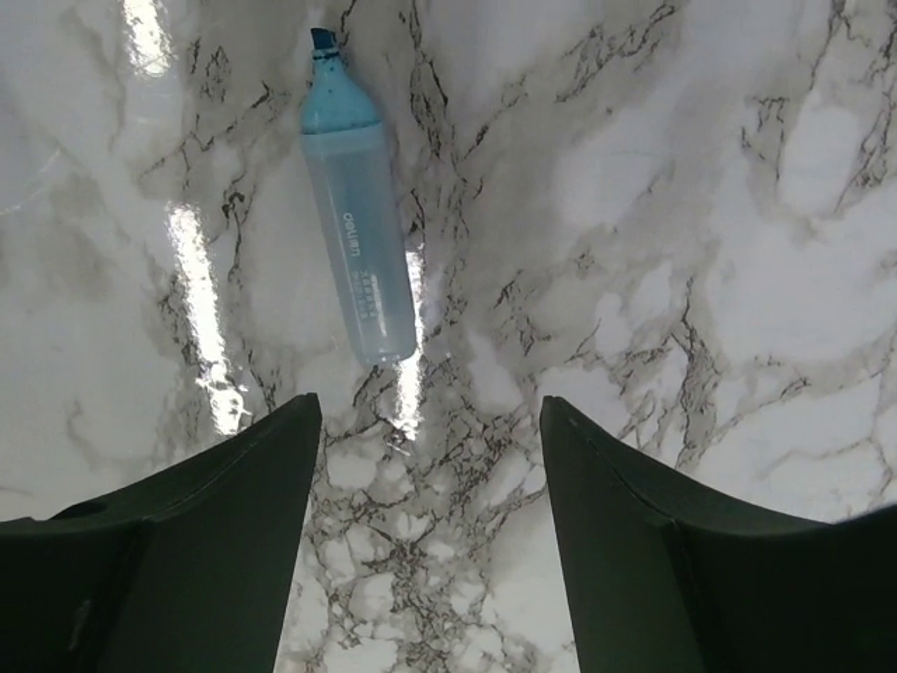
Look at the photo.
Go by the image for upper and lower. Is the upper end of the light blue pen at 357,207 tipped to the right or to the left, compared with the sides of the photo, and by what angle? 11 deg to the left
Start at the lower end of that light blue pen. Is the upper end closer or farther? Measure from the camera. Closer
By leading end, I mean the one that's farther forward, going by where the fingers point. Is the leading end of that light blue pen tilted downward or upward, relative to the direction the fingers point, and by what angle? 73 deg upward
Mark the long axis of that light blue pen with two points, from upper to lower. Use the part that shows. 322,27 and 387,363
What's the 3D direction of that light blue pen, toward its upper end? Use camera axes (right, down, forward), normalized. [-0.10, -0.84, -0.54]
